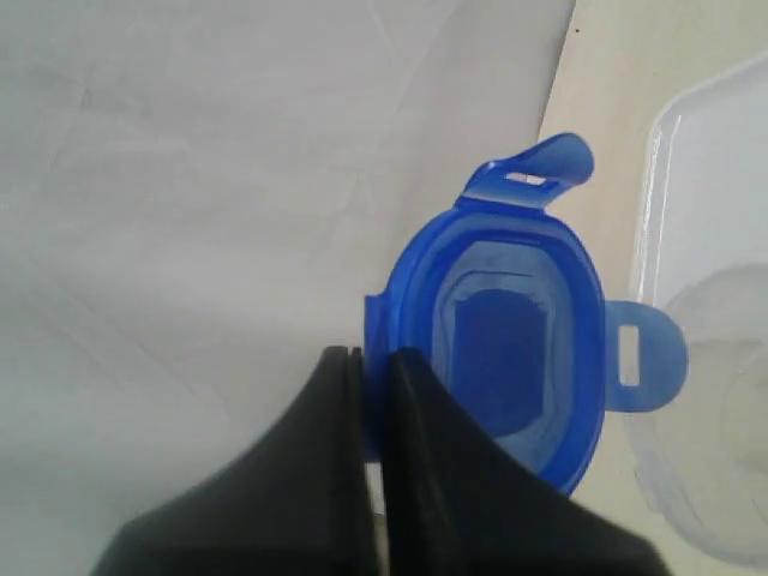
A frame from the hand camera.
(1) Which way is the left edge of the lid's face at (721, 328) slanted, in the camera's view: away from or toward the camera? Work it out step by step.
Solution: Normal (right, down, forward): x=-0.91, y=-0.27, z=-0.31
Result: away
